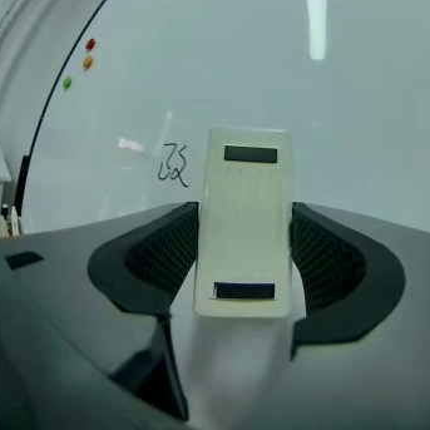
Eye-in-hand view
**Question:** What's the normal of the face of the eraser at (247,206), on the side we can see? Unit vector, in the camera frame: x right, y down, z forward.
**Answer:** x=-0.13, y=0.17, z=-0.98

